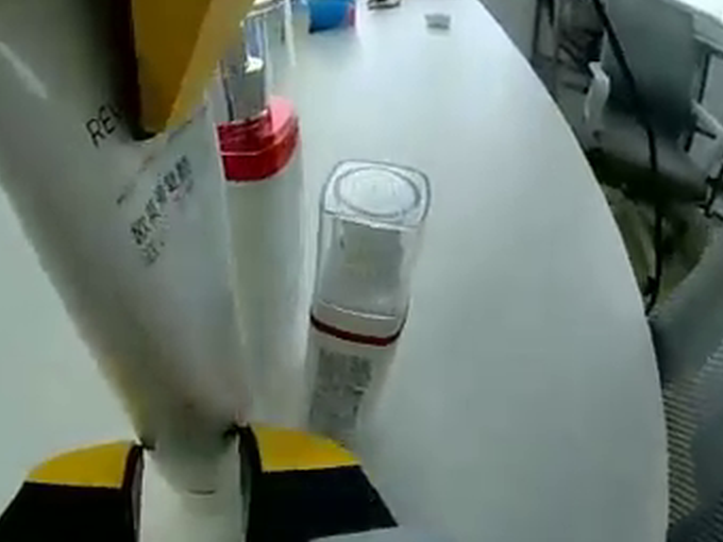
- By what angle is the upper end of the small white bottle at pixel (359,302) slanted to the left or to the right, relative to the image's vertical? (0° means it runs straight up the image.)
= 10 degrees to the right
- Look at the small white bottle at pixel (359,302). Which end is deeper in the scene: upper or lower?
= the lower end
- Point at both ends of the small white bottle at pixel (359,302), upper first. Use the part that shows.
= (377,162) and (329,439)
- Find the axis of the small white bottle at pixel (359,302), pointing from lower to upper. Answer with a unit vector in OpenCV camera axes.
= x=0.11, y=-0.79, z=-0.60
